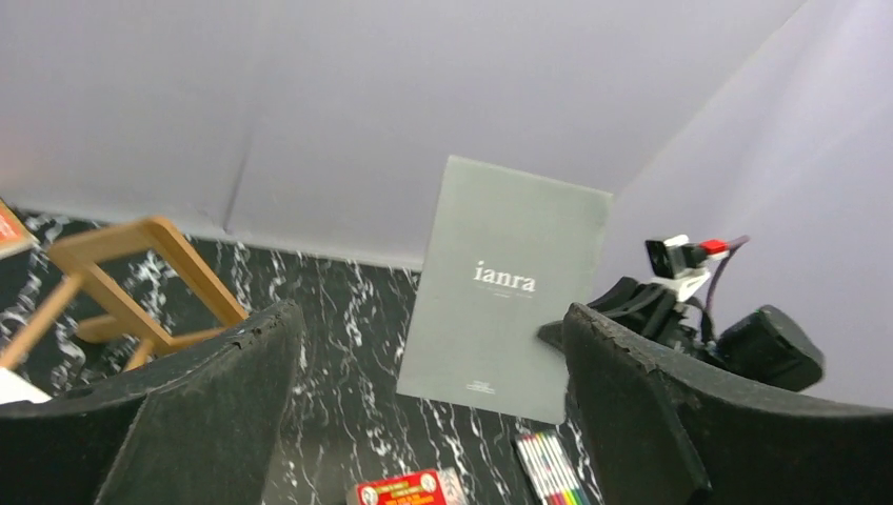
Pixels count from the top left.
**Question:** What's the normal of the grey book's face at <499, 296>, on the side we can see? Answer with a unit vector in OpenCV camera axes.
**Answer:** x=0.07, y=0.07, z=-1.00

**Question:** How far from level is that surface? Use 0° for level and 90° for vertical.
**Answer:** 58 degrees

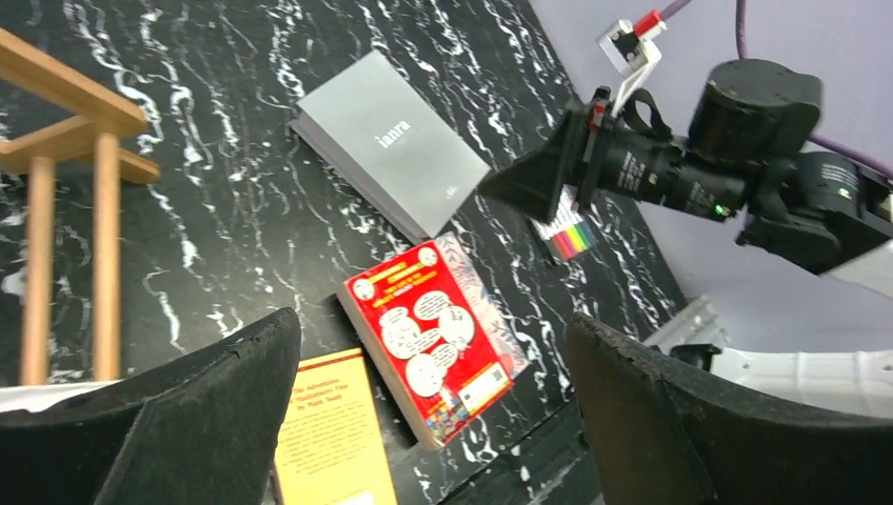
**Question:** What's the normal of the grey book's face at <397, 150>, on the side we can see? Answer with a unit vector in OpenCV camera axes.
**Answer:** x=0.53, y=-0.32, z=-0.79

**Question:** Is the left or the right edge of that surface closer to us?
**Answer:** the left edge

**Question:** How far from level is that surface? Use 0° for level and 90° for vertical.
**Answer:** 3 degrees

